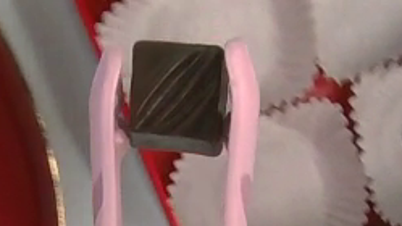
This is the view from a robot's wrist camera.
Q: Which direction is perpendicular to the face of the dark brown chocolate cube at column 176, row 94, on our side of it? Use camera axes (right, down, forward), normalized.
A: [-0.09, -0.05, -0.99]
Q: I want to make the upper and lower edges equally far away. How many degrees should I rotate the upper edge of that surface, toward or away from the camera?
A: turn it toward the camera by 4°
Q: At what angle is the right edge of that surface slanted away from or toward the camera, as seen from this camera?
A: toward the camera by 8°
